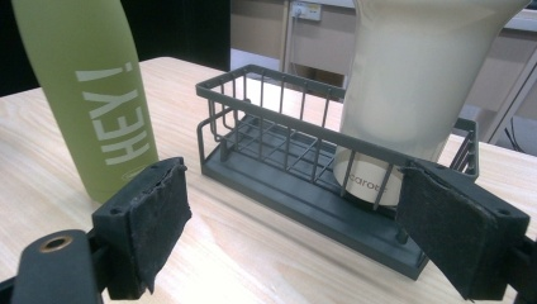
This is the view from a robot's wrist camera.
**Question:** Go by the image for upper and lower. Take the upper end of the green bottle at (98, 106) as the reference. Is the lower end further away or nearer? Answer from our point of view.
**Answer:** Further away.

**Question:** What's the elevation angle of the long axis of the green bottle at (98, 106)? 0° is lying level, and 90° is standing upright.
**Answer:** 90°.

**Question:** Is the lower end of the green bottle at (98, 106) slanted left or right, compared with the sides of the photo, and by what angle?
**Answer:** 17° right.

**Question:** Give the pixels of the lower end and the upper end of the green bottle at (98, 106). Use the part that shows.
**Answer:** (126, 195) and (65, 0)

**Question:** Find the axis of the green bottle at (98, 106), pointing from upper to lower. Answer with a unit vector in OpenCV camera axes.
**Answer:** x=-0.06, y=0.83, z=0.56

